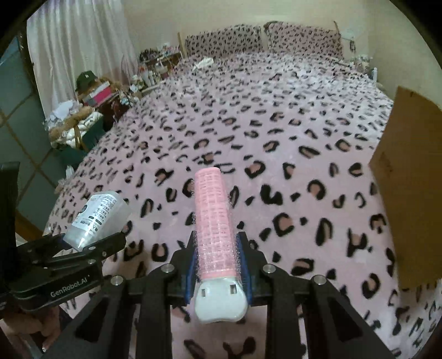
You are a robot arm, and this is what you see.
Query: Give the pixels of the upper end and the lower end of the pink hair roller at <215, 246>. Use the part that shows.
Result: <207, 167> and <225, 322>
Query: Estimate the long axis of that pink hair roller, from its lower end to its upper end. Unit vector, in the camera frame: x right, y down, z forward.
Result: (-0.12, -0.75, 0.65)
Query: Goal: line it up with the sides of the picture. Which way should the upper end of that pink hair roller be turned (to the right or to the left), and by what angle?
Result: turn it 7° to the right
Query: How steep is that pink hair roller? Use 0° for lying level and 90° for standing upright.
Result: 2°
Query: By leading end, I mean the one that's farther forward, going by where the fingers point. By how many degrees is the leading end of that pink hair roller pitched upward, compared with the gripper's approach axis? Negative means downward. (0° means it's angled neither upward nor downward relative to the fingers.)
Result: 38
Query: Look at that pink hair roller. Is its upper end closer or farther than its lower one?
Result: farther
